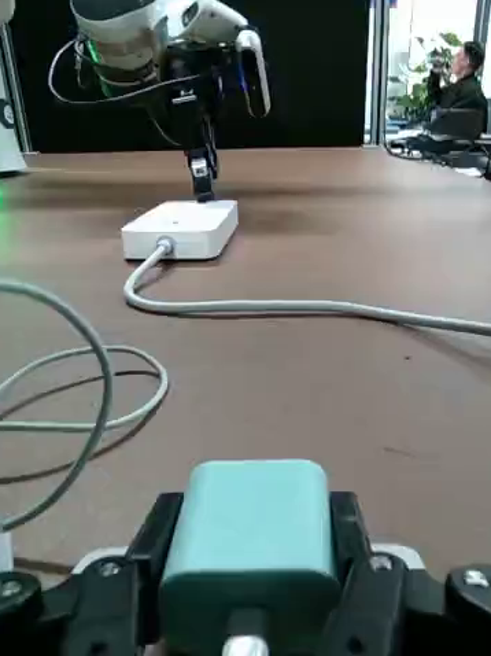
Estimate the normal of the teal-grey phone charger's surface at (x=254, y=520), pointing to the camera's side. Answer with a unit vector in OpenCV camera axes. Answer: (-0.06, -0.93, -0.35)
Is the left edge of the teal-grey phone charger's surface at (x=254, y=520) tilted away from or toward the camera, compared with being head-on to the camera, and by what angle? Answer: away by 6°
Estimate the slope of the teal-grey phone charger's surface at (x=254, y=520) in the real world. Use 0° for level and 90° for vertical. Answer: 2°
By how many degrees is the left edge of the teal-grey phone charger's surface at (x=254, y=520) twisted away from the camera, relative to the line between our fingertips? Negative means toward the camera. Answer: 1
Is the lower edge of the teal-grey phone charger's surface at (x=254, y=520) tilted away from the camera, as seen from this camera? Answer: no
